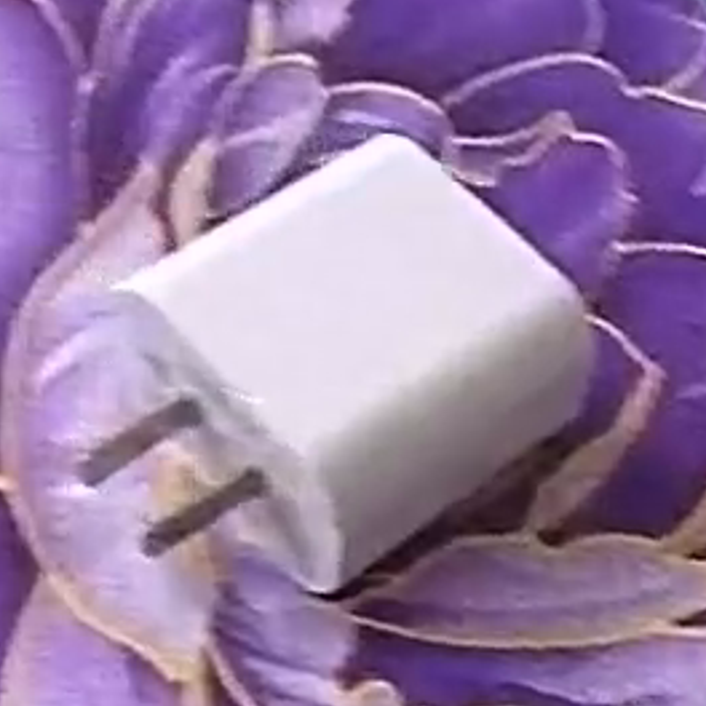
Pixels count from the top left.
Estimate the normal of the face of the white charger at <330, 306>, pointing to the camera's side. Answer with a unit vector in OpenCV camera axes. (0.05, -0.60, -0.80)
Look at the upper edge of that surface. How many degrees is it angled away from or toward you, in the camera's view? 38° away
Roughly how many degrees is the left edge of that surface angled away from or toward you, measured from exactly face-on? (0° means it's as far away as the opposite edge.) 3° toward
